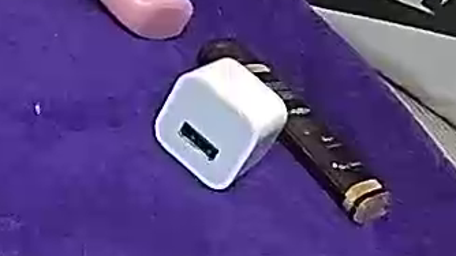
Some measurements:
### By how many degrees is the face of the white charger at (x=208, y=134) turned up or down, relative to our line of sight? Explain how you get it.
Normal (right, down, forward): (-0.35, 0.24, -0.91)
Result: down by 15°

